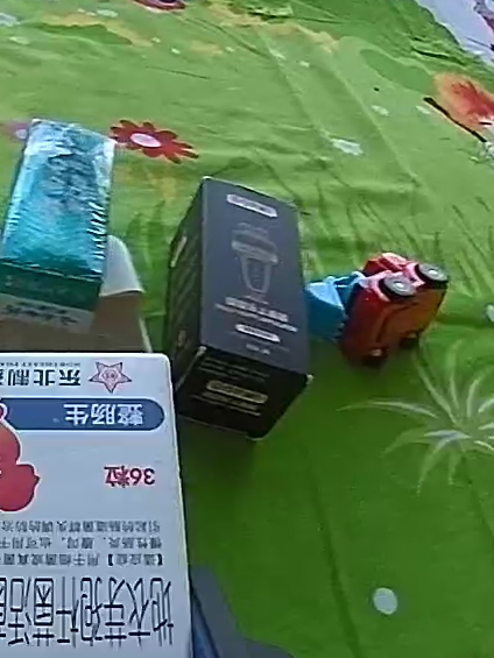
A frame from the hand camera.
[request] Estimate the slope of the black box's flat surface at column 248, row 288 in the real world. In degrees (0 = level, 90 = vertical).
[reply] 1°
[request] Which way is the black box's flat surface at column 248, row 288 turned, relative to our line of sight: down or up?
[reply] up
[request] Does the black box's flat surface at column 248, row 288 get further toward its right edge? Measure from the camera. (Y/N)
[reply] Y
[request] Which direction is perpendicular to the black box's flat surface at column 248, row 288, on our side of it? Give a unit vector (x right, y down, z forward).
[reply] x=0.41, y=-0.59, z=-0.70
